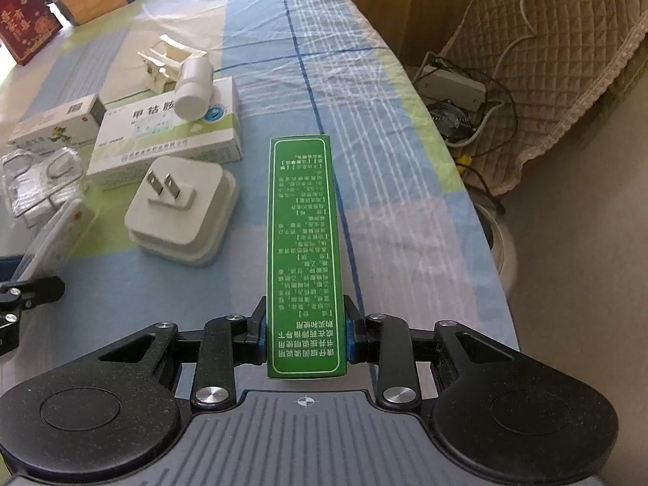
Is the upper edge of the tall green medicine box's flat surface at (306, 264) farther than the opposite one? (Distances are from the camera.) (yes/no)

Yes

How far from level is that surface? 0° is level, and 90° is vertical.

1 degree

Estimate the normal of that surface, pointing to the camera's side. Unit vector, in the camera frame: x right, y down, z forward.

[0.03, -0.37, -0.93]

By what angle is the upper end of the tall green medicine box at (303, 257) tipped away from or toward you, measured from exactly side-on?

Away by 22 degrees

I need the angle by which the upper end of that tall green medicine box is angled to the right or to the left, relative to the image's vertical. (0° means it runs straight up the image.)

Left by 1 degree

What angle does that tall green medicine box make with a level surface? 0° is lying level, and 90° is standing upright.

1 degree

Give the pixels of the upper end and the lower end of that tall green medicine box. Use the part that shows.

(300, 134) and (306, 378)

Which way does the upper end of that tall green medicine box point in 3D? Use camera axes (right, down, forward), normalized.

[-0.05, -0.93, 0.37]

